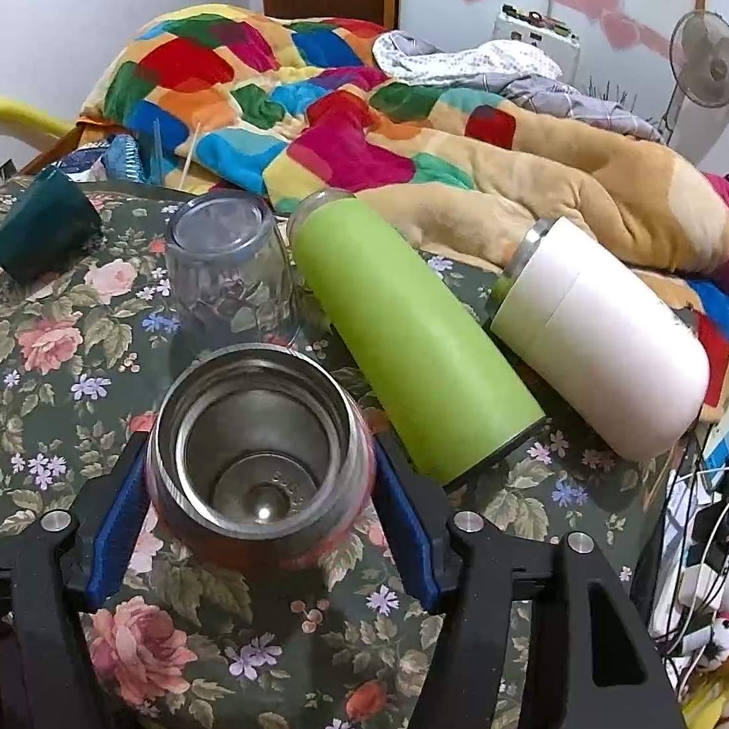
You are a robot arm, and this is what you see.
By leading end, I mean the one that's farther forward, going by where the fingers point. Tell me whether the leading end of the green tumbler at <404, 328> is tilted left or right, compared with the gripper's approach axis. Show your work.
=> Ends: upper <304, 200>; lower <492, 464>
Axis, lower to upper (right, down, forward): (-0.49, -0.78, 0.39)
Fingers: (-0.25, -0.31, 0.92)
Result: left
